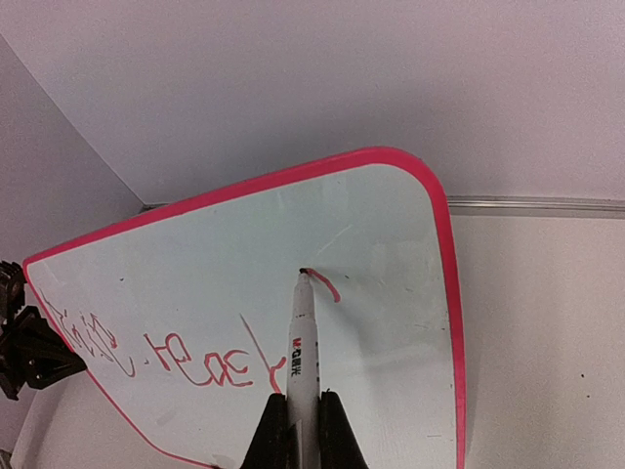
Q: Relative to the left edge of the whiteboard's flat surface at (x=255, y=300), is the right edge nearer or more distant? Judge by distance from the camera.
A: Nearer.
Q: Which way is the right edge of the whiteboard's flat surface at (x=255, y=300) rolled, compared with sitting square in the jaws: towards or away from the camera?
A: Towards.
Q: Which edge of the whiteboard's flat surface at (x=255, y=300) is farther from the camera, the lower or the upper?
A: Lower.
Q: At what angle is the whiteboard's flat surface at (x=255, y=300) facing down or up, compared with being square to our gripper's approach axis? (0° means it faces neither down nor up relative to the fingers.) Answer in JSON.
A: {"direction": "down", "degrees": 1}
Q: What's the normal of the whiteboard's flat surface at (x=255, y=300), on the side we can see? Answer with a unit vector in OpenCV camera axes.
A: (-0.27, 0.44, -0.86)
